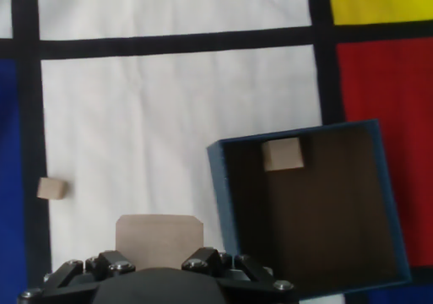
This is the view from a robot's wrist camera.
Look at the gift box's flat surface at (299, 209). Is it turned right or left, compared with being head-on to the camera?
right

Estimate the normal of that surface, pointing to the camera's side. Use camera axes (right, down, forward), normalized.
x=0.19, y=-0.08, z=-0.98

